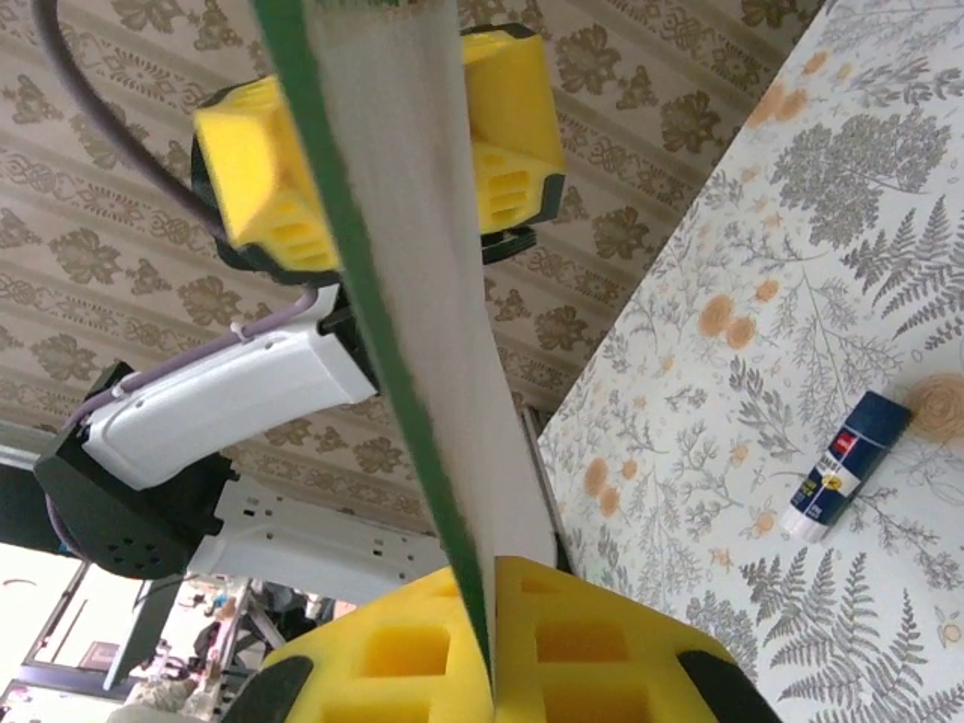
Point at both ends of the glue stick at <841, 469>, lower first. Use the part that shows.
<794, 536> and <890, 400>
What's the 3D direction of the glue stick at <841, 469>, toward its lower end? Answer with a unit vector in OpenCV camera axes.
x=-0.43, y=0.87, z=0.26
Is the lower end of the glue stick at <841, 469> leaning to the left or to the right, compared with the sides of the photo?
left
